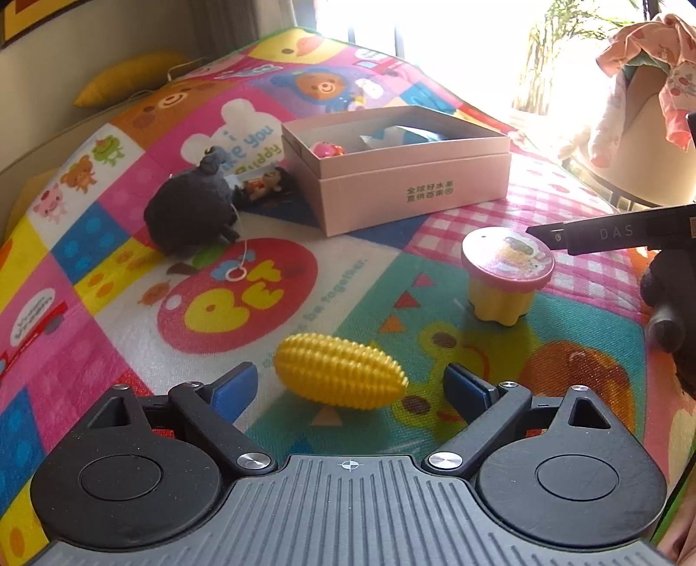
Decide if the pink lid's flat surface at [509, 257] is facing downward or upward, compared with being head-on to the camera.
Up.
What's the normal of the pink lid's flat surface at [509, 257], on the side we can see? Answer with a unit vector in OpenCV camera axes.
x=-0.10, y=-0.76, z=-0.64
